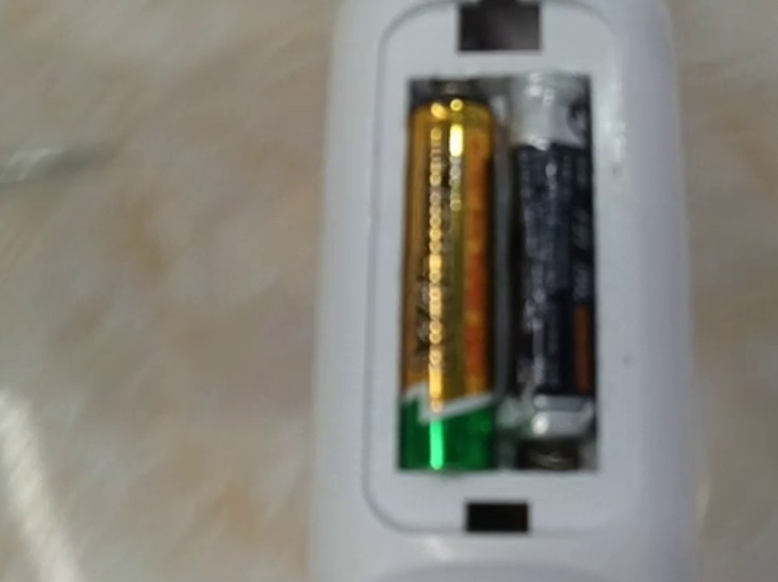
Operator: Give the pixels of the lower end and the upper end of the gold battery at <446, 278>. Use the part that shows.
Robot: <451, 469> and <442, 86>
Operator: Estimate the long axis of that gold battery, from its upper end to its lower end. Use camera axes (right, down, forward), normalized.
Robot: [0.01, 0.97, -0.25]
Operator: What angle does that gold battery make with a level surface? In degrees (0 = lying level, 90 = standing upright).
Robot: 10 deg.
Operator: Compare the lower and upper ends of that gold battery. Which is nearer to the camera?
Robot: Lower.
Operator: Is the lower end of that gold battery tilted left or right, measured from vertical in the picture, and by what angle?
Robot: 1 deg right.
